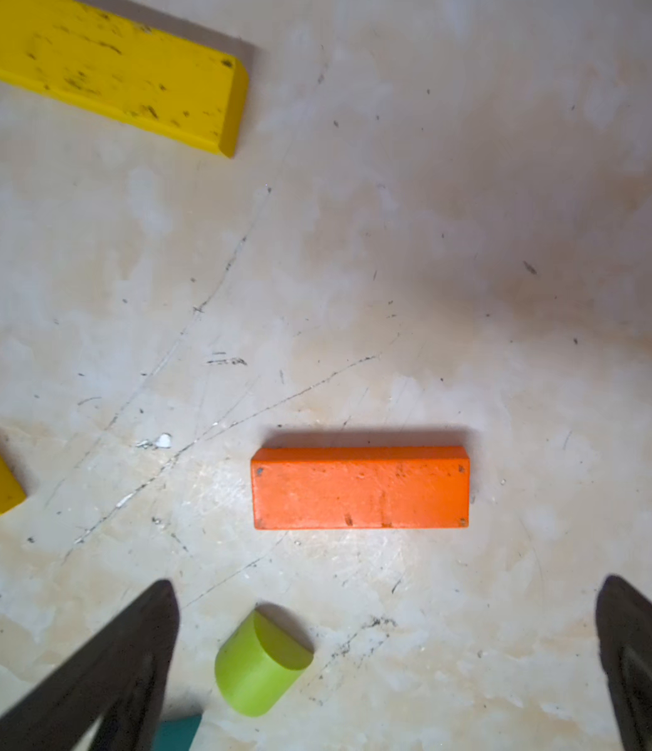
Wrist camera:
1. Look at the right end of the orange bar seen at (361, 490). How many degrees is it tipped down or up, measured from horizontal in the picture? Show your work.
Ends: right (471, 489); left (249, 490)
Result: 0 degrees.
